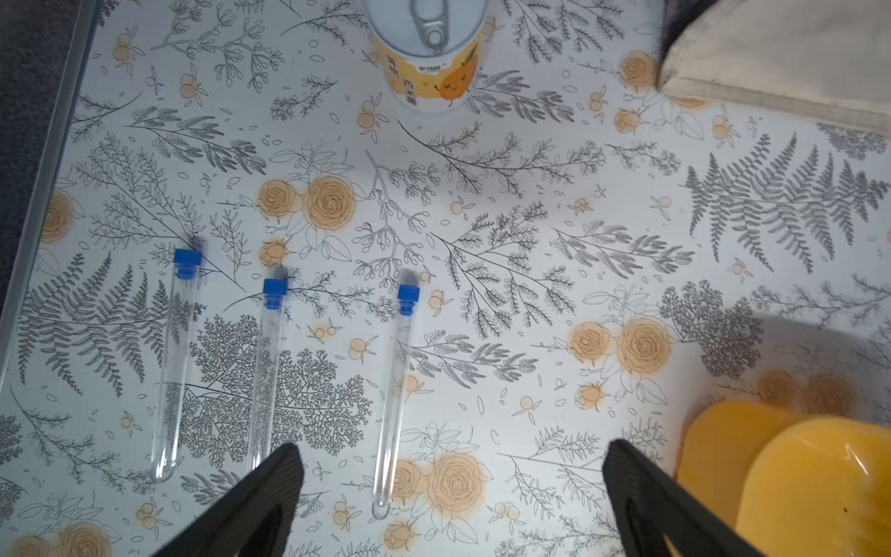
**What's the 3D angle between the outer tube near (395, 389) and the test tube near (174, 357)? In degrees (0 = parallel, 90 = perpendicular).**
1°.

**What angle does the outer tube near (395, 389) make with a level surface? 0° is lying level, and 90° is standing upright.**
0°.

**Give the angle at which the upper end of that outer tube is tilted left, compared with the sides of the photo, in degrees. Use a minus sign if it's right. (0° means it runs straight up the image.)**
-7

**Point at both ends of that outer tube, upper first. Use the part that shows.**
(409, 285) and (378, 519)

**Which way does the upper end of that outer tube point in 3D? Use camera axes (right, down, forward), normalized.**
(0.14, -0.99, 0.01)

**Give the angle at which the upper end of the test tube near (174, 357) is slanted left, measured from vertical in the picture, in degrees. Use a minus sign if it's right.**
-7

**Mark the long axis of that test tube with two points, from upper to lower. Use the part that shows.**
(188, 249) and (160, 482)

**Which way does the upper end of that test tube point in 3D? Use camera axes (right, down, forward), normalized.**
(0.13, -0.99, 0.00)

